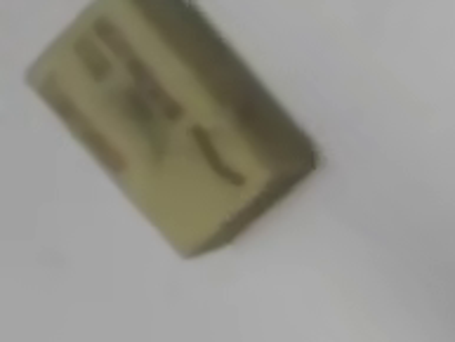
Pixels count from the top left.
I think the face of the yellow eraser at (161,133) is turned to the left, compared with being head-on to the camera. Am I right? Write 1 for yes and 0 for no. 1
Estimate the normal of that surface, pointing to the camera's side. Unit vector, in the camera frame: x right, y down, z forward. (-0.52, 0.16, -0.84)
